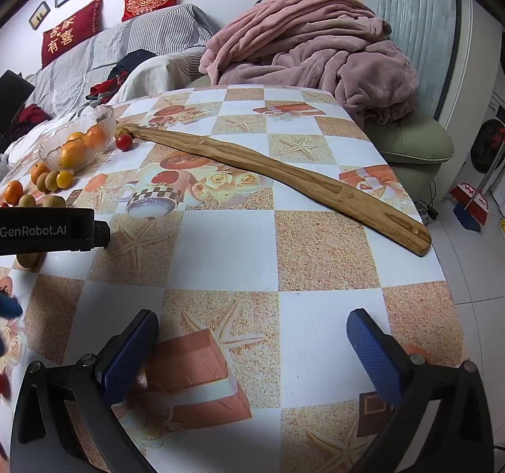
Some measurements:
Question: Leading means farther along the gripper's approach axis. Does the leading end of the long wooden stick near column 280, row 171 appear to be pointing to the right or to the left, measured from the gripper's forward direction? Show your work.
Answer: Ends: left column 118, row 129; right column 431, row 243
Axis, right to left (right, down, forward): x=-0.83, y=-0.42, z=0.35
Fingers: x=-0.01, y=-0.20, z=0.98
Result: to the left

